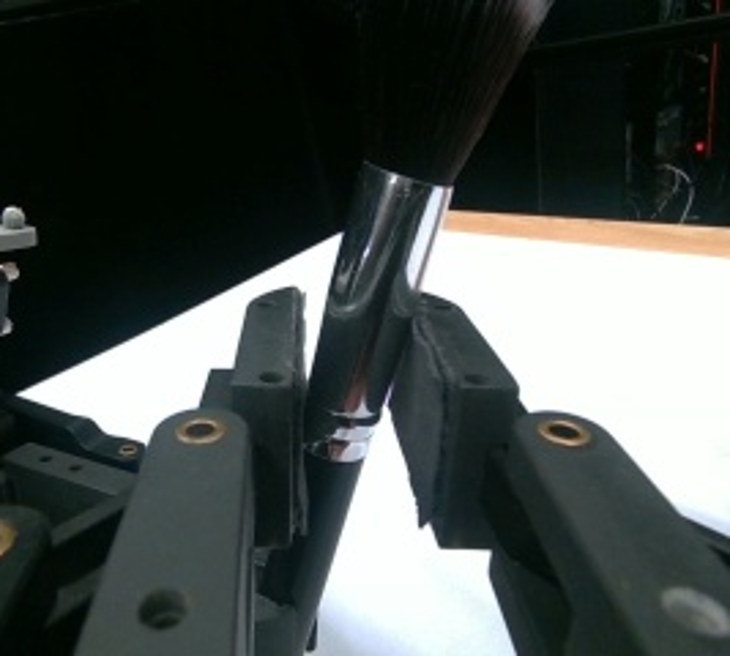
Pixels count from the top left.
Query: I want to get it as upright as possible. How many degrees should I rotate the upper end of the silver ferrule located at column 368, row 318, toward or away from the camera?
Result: turn it 6° toward the camera
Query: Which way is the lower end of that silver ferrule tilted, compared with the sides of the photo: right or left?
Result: left
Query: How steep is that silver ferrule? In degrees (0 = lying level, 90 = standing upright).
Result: 63°
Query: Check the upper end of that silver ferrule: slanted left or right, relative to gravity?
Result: right
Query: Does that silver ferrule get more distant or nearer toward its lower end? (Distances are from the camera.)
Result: more distant
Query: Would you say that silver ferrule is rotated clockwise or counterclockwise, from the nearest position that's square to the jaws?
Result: clockwise
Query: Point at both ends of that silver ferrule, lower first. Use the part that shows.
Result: column 328, row 459 and column 409, row 174
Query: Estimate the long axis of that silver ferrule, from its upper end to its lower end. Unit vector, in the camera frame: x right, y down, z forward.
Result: [-0.26, 0.91, 0.31]
